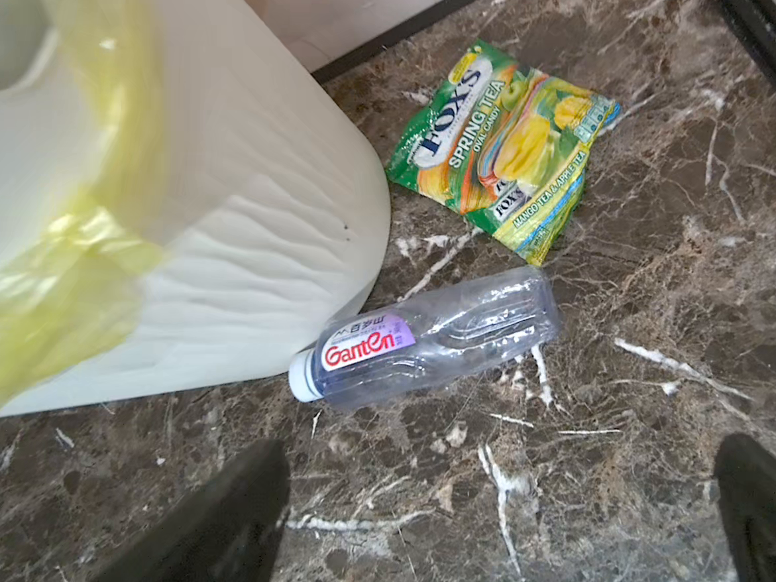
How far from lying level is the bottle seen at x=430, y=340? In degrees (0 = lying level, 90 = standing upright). 1 degree.
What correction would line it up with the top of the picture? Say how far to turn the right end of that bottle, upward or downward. Turn it 19 degrees downward.
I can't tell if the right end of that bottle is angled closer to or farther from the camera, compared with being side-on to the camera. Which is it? Closer to the camera.
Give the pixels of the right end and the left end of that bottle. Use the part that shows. x=554, y=298 and x=290, y=387
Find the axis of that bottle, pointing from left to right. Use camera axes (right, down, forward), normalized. [0.88, -0.28, -0.38]
